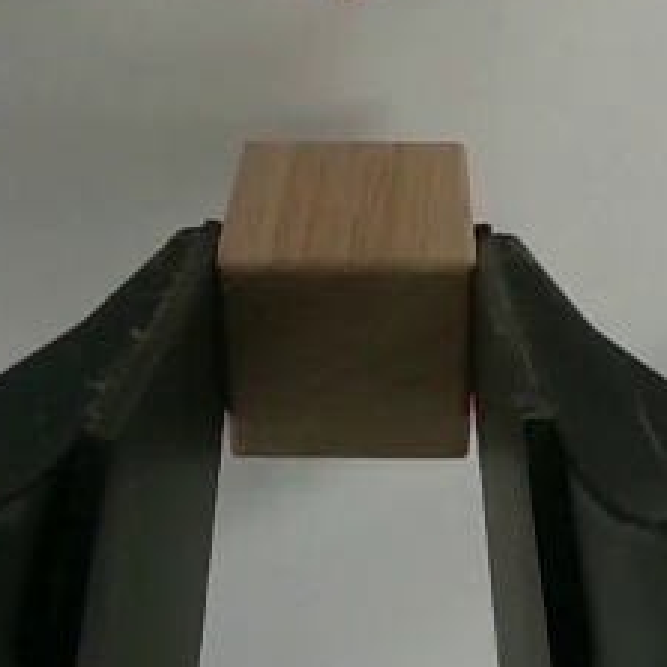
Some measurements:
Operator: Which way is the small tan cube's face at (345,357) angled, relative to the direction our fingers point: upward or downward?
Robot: up
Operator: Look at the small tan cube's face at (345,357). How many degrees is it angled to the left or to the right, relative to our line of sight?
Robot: 4° left
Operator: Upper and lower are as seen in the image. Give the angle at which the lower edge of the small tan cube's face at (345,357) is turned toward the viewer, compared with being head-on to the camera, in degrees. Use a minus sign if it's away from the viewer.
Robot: -39
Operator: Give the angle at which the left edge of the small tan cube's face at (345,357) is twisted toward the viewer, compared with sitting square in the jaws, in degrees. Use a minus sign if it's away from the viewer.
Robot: -1
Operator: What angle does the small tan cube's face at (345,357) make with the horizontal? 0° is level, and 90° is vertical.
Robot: 4°
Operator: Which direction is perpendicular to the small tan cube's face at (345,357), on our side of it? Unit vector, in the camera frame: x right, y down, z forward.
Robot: x=-0.06, y=0.62, z=-0.79
